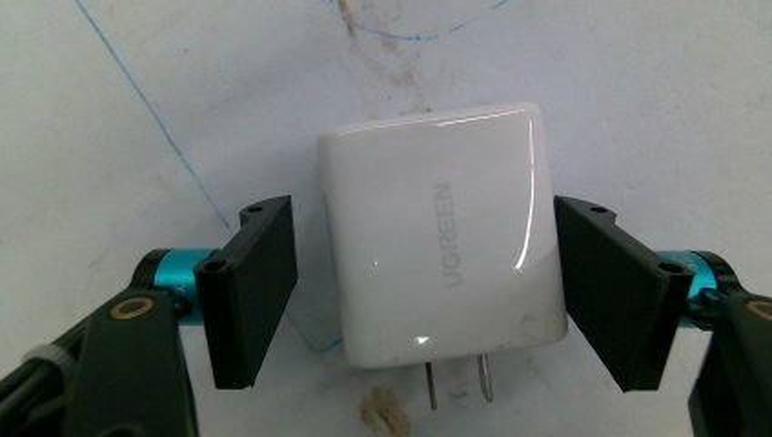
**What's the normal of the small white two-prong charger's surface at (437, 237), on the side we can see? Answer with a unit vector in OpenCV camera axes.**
x=-0.02, y=0.02, z=-1.00

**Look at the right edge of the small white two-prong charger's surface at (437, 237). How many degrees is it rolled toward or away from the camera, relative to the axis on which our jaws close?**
1° toward the camera.

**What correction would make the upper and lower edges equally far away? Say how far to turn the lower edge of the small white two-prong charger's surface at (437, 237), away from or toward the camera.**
Turn it 4° toward the camera.

